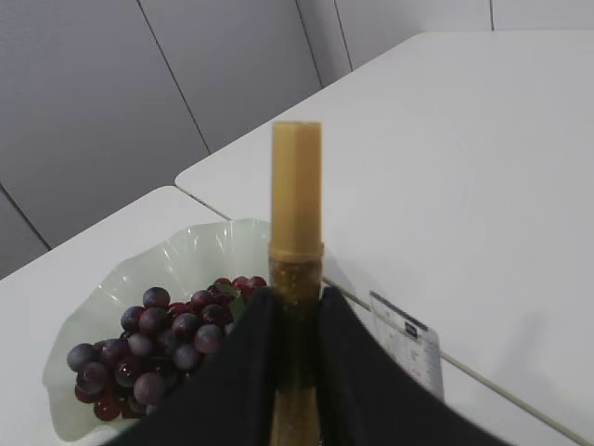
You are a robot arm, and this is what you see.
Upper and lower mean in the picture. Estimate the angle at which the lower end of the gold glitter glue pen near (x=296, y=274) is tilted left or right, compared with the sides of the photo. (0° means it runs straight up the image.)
Right by 1°.
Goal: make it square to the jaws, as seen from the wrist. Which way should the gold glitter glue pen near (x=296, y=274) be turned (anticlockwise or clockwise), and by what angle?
Turn it clockwise by 1°.
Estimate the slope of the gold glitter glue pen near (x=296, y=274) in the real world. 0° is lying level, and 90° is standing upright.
60°.
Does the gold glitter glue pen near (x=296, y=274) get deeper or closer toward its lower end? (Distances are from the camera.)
Deeper.
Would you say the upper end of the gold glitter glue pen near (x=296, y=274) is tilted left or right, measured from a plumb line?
Right.
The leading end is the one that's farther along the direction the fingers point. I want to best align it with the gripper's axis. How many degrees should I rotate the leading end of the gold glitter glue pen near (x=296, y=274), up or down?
Turn it down by 73°.
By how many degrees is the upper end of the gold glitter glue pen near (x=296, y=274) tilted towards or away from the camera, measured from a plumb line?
Away by 21°.
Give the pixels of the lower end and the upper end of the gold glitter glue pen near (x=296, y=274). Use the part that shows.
(x=300, y=445) and (x=292, y=123)
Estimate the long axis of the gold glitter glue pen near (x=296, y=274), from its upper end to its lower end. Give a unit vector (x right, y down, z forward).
(0.02, 0.99, 0.16)
